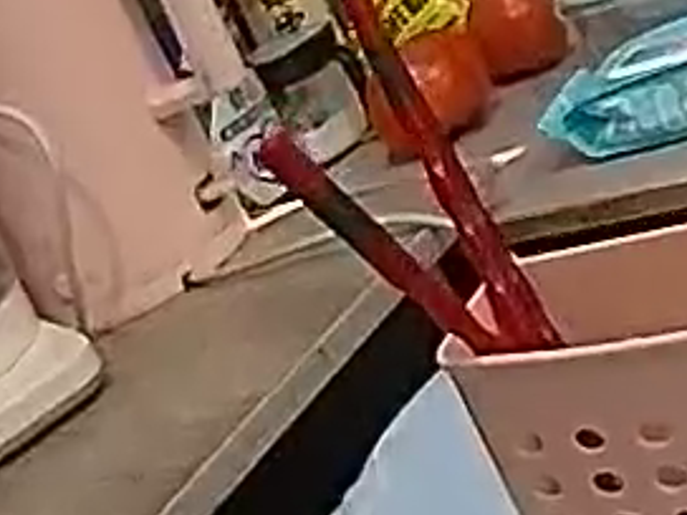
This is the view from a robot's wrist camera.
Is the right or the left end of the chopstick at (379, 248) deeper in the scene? Right
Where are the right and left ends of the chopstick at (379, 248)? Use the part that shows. (500, 356) and (260, 137)
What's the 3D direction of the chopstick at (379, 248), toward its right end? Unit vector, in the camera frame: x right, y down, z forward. [0.69, 0.60, 0.41]
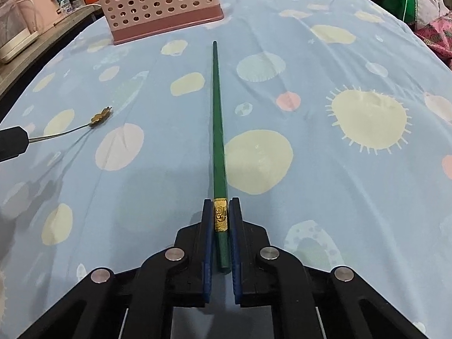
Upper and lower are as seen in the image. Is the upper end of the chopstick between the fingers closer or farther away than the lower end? Farther away
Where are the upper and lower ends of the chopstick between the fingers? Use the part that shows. (214, 41) and (224, 273)
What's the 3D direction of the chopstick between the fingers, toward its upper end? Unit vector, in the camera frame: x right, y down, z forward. [-0.05, -0.78, 0.63]
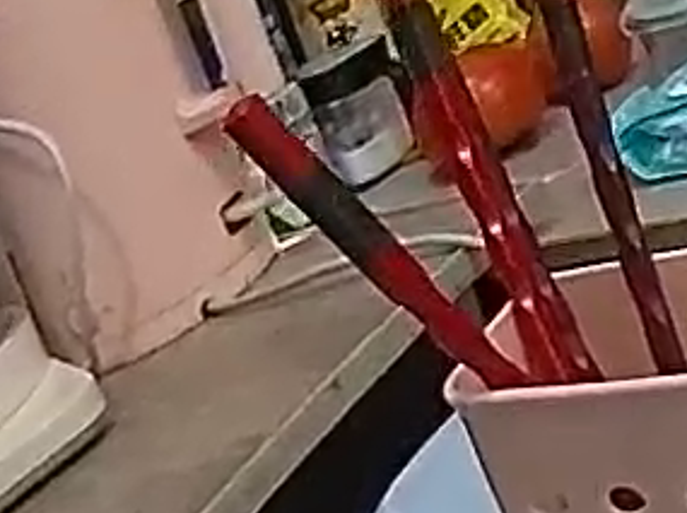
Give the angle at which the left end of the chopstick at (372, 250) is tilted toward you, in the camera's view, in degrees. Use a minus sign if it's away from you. 23
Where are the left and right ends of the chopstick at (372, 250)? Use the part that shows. (226, 101) and (524, 397)
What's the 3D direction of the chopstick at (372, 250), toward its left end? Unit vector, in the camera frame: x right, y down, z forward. [-0.68, -0.63, -0.37]
